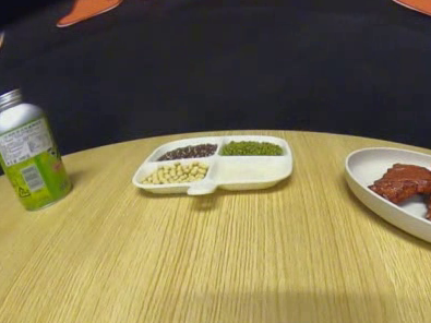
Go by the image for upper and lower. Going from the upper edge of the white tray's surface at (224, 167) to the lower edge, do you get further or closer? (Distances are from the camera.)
Closer
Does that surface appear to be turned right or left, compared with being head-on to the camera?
Left
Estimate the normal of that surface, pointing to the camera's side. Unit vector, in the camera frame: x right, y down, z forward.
[-0.13, -0.92, -0.37]
